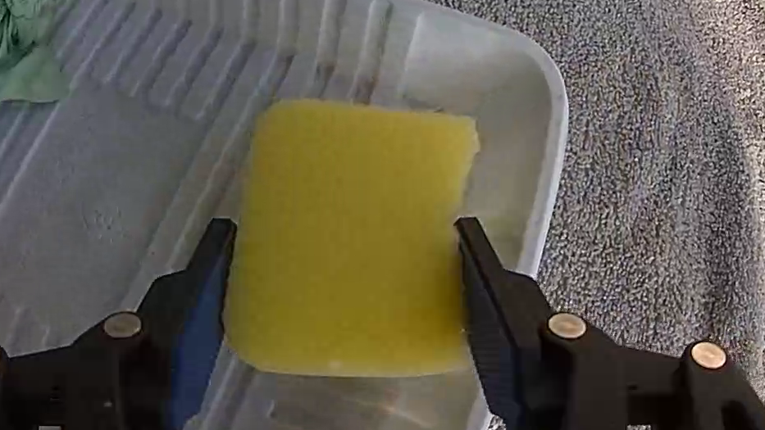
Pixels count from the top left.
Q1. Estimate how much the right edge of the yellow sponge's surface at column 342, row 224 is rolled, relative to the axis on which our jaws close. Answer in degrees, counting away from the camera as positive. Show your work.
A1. Normal (right, down, forward): [-0.01, -0.35, -0.94]
Line between the fingertips: [1.00, -0.01, 0.08]
Result: -5

